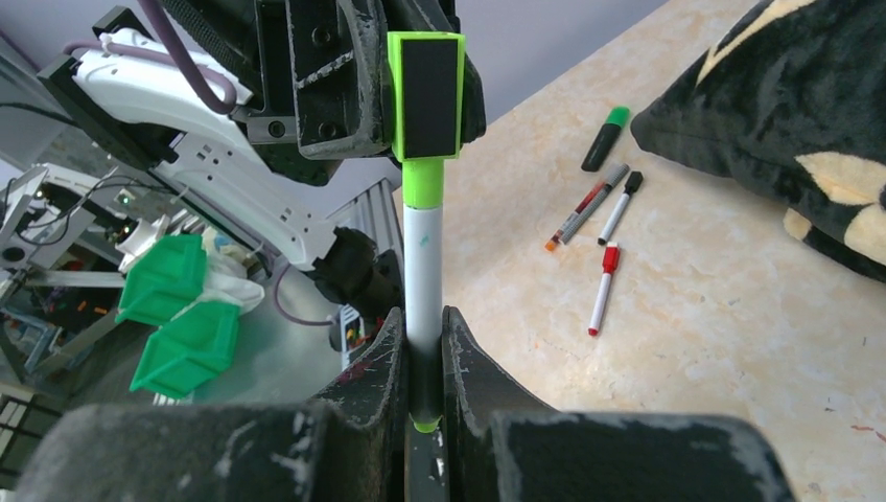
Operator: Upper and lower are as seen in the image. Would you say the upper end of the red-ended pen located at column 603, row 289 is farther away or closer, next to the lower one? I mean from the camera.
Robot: farther away
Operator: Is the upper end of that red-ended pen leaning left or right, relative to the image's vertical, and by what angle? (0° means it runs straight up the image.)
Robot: right by 13 degrees
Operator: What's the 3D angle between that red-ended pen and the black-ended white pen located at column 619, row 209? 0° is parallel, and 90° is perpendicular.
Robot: 13 degrees
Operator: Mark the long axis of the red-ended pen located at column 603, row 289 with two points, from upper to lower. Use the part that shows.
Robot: column 615, row 242 and column 592, row 336
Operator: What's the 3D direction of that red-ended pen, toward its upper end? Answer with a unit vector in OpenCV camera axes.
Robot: (0.34, -0.86, 0.38)
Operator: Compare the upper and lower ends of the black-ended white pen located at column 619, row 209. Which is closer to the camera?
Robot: the lower end
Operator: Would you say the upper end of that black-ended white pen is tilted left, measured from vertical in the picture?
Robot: no
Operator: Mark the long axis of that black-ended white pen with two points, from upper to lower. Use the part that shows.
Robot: column 639, row 171 and column 600, row 244
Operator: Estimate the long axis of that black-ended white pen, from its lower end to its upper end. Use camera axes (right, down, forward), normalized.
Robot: (0.52, -0.82, 0.24)
